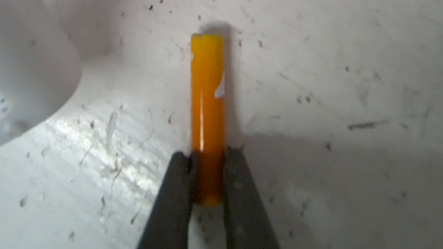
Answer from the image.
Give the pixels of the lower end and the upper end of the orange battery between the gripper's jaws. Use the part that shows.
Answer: 209,205 and 207,34
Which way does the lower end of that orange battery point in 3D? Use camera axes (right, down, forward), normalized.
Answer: x=0.01, y=0.97, z=0.23
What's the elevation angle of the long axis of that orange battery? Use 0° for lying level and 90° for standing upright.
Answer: 1°
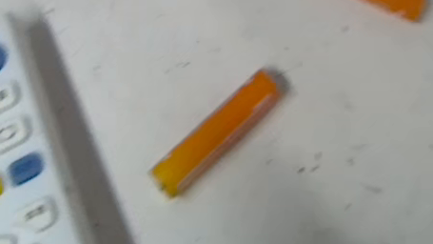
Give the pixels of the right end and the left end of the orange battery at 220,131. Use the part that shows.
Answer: 276,78 and 160,186
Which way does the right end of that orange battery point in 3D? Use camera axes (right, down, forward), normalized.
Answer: x=0.77, y=-0.64, z=0.06
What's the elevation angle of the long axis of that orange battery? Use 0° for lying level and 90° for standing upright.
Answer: 0°
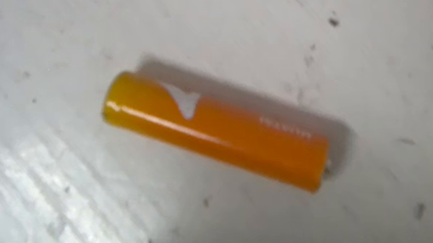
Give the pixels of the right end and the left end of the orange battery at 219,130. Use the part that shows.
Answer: 326,165 and 107,93
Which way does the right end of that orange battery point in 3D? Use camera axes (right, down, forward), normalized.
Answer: x=0.94, y=0.31, z=-0.12
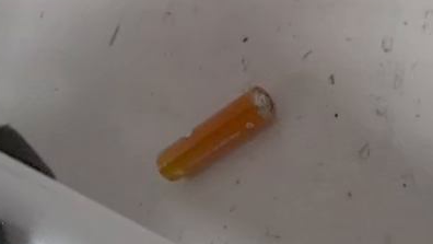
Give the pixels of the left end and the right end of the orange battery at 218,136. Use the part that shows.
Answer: 161,175 and 273,98
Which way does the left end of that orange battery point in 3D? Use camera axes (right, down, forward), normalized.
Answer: x=-0.68, y=0.46, z=0.56
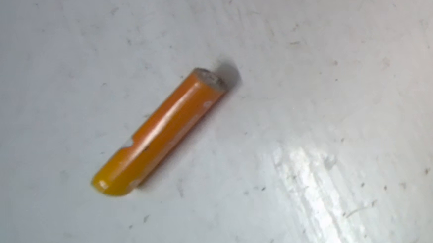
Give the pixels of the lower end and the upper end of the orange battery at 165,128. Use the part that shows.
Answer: 106,194 and 214,73
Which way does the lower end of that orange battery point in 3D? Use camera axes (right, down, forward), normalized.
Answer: x=-0.54, y=0.73, z=0.42
